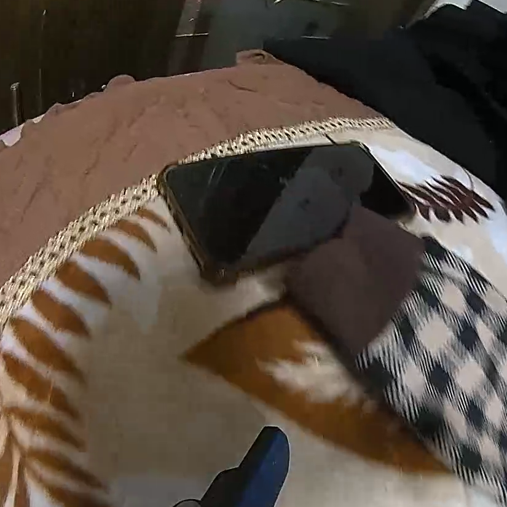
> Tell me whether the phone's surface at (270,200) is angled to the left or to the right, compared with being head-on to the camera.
to the right
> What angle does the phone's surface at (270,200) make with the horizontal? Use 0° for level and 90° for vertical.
3°
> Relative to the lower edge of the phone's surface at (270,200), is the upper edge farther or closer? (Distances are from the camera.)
farther
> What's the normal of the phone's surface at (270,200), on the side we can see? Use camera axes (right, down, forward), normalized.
(0.25, -0.59, -0.77)
